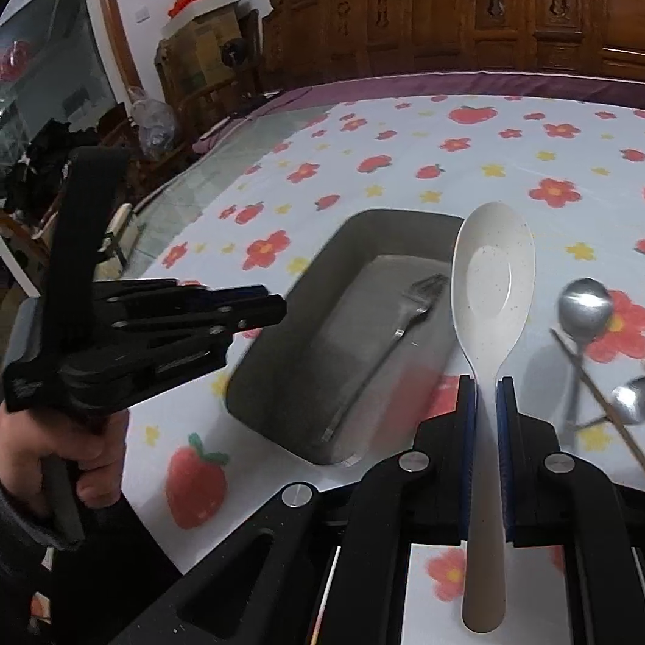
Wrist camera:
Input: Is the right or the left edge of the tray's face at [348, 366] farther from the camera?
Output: Left.
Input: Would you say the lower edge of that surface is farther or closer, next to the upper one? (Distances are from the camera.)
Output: Closer.
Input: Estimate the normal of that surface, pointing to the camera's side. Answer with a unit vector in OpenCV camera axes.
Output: (-0.41, -0.60, -0.69)
